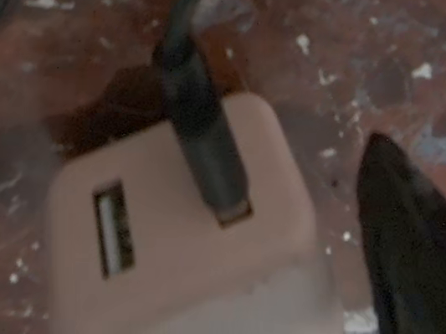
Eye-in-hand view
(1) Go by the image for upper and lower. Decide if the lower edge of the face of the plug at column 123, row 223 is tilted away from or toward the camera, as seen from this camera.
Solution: toward the camera
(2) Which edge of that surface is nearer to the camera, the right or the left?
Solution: the right edge
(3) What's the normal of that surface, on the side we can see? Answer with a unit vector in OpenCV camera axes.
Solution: [-0.18, -0.41, -0.89]
